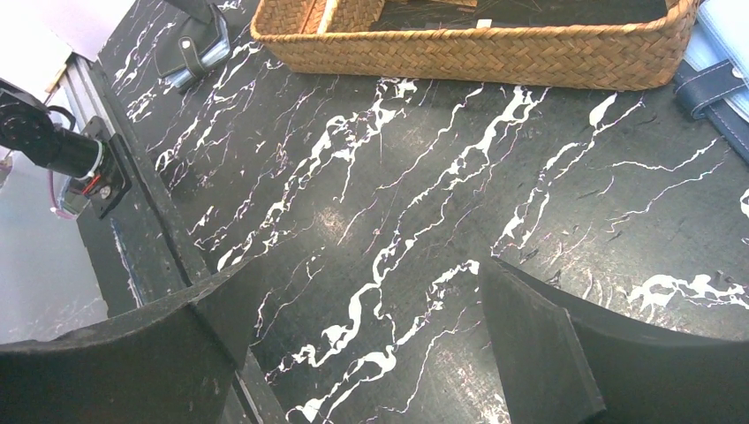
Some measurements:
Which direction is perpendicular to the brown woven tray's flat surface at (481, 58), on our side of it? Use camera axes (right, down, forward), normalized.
[-0.37, 0.91, -0.21]
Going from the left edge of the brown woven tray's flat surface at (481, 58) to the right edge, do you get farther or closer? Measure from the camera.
closer
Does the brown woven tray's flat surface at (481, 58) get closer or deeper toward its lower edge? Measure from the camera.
deeper
